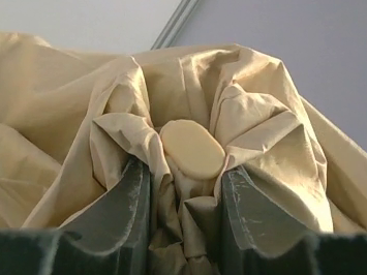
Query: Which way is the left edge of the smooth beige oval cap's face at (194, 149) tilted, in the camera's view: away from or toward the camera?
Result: Toward the camera.
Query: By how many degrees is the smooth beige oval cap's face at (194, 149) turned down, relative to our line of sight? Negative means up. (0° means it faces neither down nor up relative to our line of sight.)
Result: -40
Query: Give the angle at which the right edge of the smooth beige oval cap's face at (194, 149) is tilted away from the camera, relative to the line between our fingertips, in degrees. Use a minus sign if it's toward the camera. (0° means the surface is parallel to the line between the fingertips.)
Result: 11
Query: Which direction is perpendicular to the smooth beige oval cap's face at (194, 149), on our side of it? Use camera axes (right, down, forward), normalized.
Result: [0.16, -0.65, -0.74]
